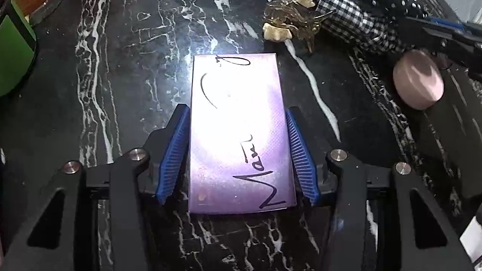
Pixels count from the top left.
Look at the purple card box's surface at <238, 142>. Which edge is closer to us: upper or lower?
Lower.
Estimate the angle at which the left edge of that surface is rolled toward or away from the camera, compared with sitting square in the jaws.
3° toward.
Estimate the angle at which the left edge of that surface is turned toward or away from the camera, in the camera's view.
5° toward.
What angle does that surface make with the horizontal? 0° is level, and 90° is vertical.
2°.
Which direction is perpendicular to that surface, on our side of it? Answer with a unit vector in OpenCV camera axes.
[0.09, -0.27, -0.96]
